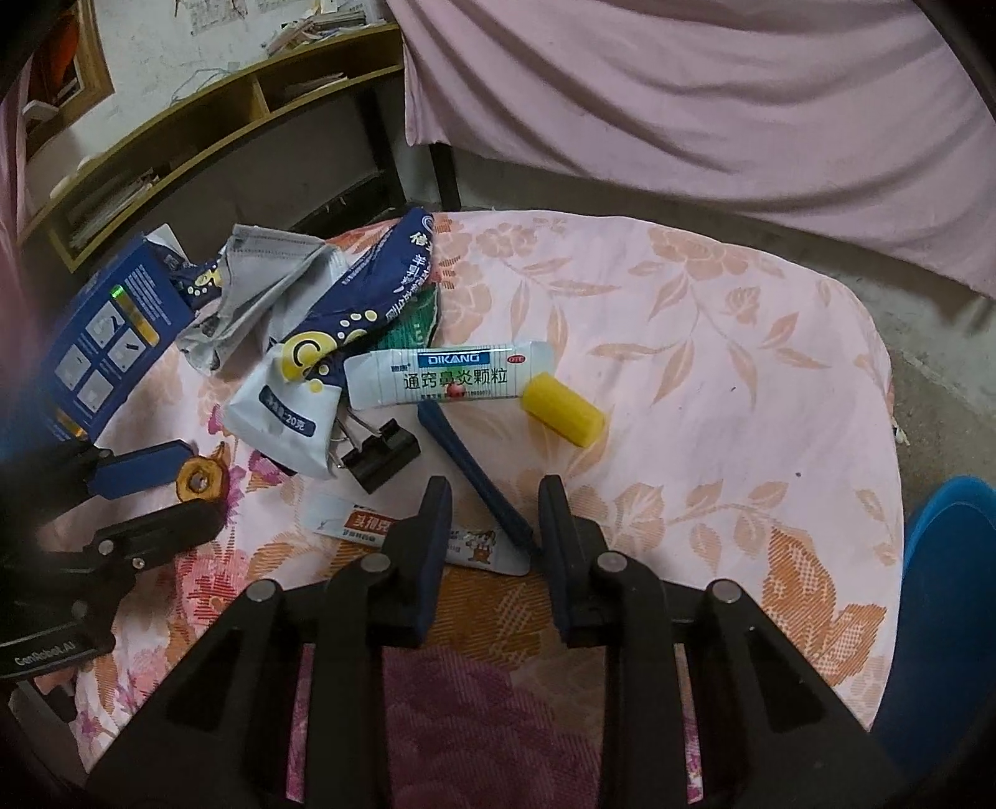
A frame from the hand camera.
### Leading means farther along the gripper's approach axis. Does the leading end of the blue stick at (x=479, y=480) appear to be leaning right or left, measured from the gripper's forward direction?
left

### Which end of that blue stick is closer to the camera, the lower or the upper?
lower

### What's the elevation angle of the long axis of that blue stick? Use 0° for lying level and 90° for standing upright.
1 deg

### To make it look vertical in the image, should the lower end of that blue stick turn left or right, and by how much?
turn it left by 38 deg

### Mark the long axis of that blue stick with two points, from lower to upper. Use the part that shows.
(x=539, y=556) and (x=420, y=403)

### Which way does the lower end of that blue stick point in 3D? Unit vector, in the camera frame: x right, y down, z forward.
x=0.57, y=0.60, z=-0.56

